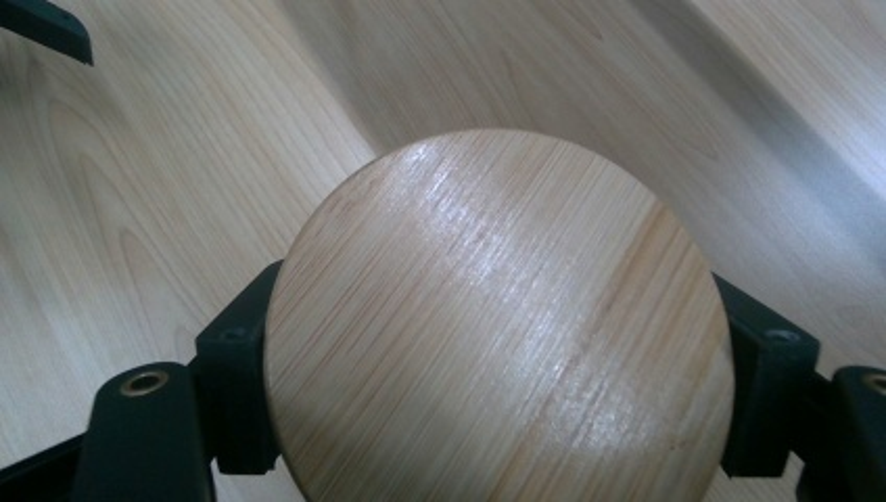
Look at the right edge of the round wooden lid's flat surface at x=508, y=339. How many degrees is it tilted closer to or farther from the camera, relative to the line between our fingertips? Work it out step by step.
Normal (right, down, forward): (0.05, -0.30, -0.95)
Line between the fingertips: (1.00, 0.01, 0.01)
Result: 2 degrees farther
